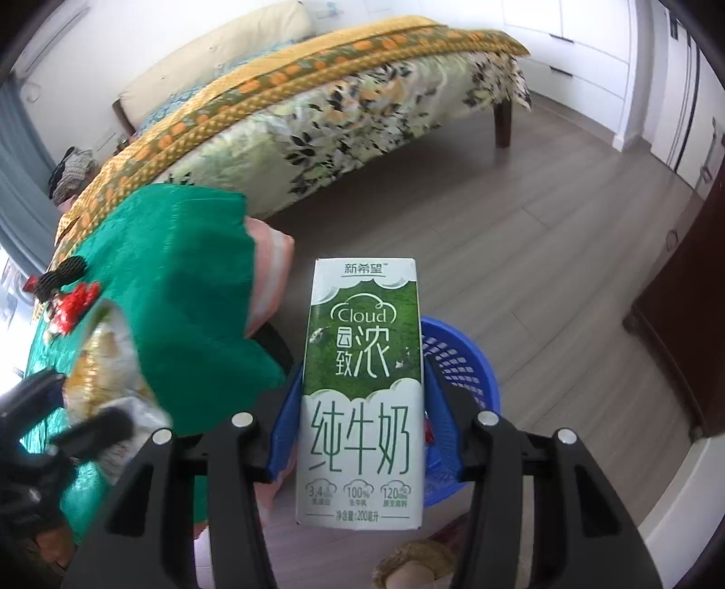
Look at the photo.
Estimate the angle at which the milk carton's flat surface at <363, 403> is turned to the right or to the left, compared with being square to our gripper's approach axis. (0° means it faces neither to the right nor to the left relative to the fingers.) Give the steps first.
Normal (right, down, forward): (-0.03, -0.50, -0.86)
Fingers: (0.00, -0.24, 0.97)
Result: 3° left
